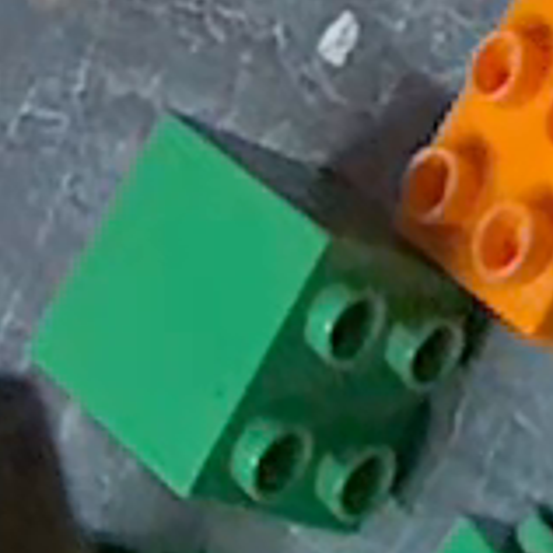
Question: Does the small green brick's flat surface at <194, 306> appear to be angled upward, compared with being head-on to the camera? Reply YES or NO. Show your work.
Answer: Normal (right, down, forward): (-0.65, -0.24, -0.72)
Result: YES

